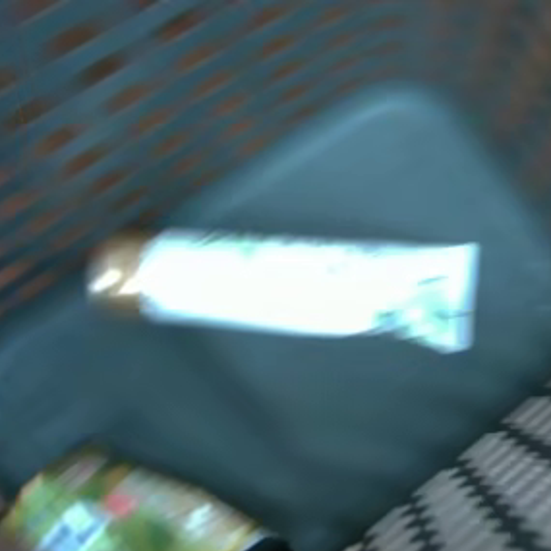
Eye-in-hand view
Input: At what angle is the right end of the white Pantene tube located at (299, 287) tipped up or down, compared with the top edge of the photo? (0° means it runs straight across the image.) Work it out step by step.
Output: Ends: right (475, 301); left (90, 270)
Result: 4° down
